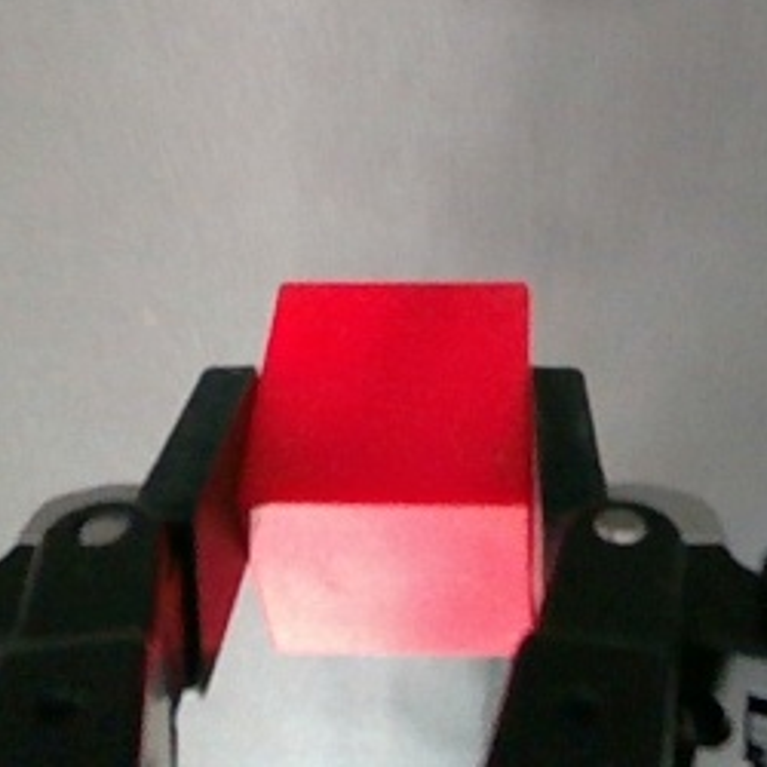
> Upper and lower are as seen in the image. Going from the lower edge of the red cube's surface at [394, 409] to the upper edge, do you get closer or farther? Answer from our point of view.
Farther.
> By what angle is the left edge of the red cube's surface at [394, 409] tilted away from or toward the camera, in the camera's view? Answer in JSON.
{"direction": "away", "degrees": 4}
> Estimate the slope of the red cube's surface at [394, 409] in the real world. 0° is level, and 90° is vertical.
89 degrees.
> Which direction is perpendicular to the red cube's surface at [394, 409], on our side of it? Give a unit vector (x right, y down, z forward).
(-0.07, -0.62, -0.78)
